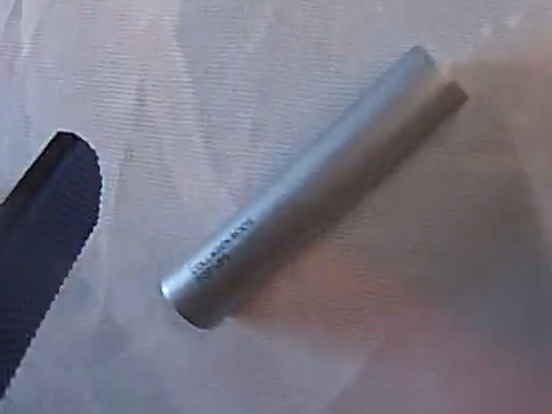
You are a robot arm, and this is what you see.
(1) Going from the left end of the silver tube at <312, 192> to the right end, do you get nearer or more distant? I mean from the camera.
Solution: nearer
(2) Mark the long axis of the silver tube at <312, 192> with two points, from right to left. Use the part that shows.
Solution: <441, 66> and <179, 312>
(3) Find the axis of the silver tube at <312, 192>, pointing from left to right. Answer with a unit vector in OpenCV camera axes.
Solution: [0.70, -0.67, -0.24]
